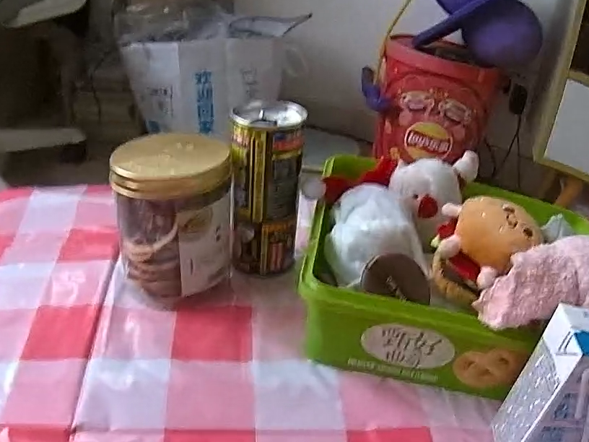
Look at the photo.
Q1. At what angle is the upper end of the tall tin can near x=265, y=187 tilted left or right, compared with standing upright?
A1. Left by 2 degrees

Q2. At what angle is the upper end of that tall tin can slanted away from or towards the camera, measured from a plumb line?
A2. Away by 2 degrees

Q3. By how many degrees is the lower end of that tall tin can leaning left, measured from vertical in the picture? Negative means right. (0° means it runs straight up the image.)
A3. 1

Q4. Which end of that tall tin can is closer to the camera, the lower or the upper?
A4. Upper

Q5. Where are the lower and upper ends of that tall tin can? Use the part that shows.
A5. x=263, y=276 and x=267, y=99

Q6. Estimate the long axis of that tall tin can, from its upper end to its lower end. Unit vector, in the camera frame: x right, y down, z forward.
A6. x=-0.06, y=0.87, z=0.49

